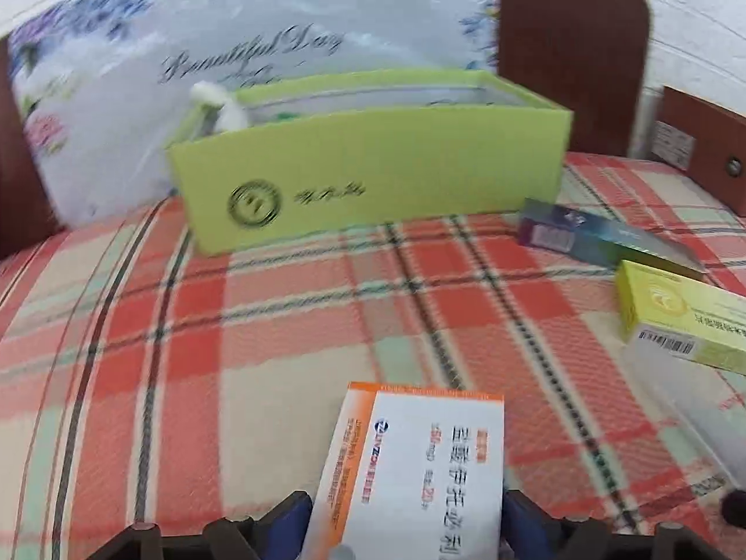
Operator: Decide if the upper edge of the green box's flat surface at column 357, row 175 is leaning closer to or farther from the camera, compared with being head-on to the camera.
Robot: Closer.
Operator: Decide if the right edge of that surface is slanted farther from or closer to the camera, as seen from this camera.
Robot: Farther.
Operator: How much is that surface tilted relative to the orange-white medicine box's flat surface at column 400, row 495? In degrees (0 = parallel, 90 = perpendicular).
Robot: 90 degrees.
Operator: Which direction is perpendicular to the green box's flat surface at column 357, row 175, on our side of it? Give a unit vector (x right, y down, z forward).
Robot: x=0.21, y=0.60, z=-0.77
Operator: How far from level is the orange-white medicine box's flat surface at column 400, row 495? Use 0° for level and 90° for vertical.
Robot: 4 degrees.
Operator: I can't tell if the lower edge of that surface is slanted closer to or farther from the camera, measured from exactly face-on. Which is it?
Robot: Closer.
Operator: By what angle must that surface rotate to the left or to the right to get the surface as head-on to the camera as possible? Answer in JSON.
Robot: {"turn": "right", "degrees": 3}
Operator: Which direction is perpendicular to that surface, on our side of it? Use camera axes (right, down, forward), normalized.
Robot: x=-0.10, y=-0.77, z=-0.62
